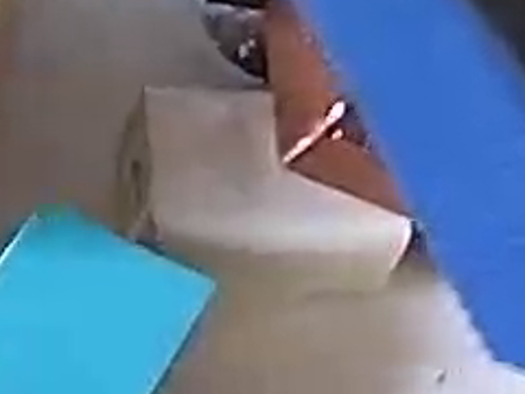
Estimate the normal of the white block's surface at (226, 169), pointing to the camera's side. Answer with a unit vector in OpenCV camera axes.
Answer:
(0.27, -0.55, -0.79)
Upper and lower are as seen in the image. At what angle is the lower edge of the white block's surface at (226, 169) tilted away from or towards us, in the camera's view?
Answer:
towards by 36 degrees
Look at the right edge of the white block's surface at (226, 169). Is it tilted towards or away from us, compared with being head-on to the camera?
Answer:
away
